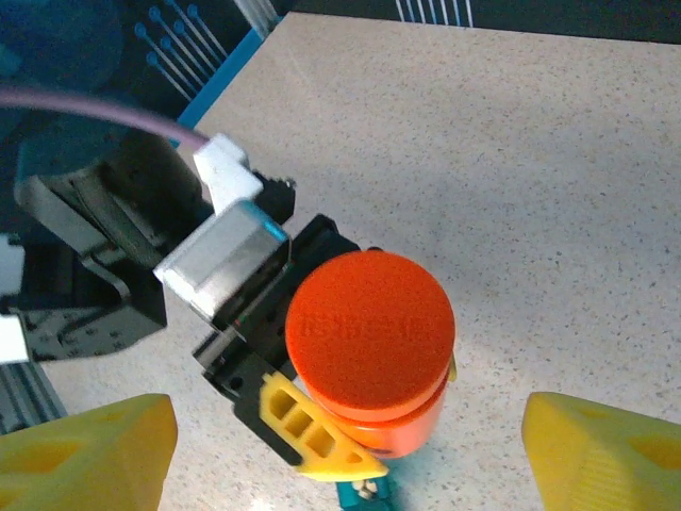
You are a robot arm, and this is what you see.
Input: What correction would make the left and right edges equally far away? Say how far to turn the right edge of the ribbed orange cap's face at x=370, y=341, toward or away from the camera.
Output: turn it away from the camera by 1 deg
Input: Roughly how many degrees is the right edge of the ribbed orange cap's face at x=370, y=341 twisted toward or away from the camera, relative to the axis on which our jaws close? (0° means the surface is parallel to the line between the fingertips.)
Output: toward the camera by 4 deg
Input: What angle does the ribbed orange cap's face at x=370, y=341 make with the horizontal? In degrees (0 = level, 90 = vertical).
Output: 19 deg
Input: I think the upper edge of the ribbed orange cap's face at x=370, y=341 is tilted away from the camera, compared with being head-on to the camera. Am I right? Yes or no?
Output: yes
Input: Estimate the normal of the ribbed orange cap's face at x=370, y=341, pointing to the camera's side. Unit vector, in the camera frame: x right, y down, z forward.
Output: [-0.09, -0.45, -0.89]
